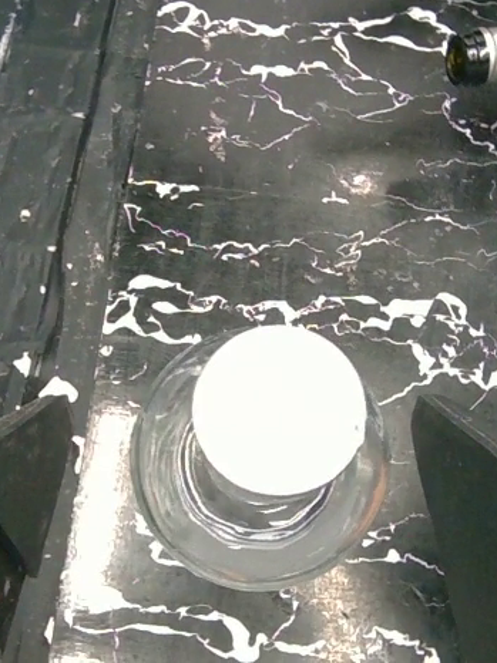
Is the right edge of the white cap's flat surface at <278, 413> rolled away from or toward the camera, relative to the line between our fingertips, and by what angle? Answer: 0°.
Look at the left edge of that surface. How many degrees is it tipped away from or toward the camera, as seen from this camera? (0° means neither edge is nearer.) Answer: Toward the camera by 3°.
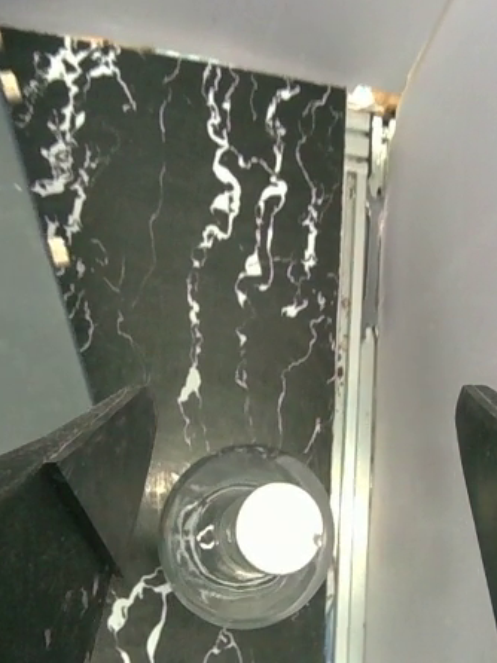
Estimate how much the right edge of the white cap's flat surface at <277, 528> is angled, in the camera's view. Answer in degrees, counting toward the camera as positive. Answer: -7
